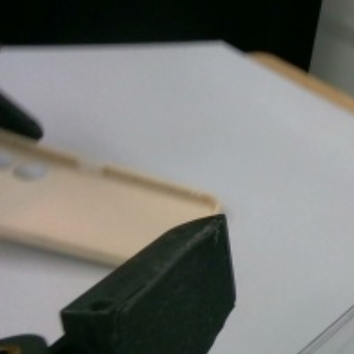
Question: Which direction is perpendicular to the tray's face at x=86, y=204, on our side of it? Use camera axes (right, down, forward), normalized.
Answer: (0.07, -0.76, -0.64)

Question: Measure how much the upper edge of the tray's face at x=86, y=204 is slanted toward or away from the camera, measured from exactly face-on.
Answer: 46° away

